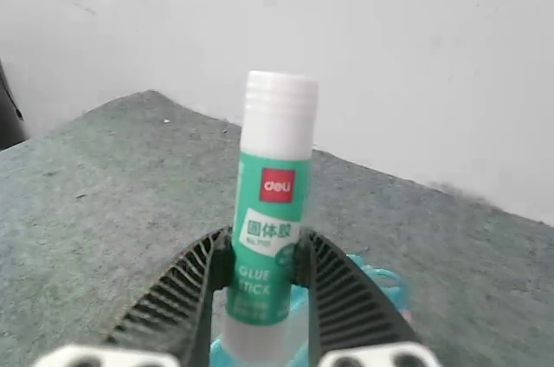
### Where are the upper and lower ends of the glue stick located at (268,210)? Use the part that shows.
(283,73) and (252,362)

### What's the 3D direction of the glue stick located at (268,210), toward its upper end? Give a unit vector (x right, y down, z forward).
(0.10, -0.97, -0.23)

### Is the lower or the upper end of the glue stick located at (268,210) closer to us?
upper

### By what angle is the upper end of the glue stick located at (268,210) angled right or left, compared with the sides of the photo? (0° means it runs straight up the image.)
right by 6°

